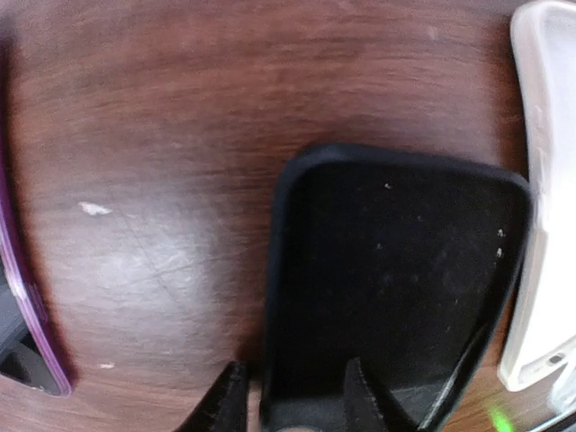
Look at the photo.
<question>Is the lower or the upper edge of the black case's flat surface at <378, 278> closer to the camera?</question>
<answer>Upper</answer>
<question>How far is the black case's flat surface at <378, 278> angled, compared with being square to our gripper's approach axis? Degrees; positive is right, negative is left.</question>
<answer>3</answer>
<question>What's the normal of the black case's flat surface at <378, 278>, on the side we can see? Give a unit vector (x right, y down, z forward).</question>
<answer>[0.03, 0.30, -0.95]</answer>
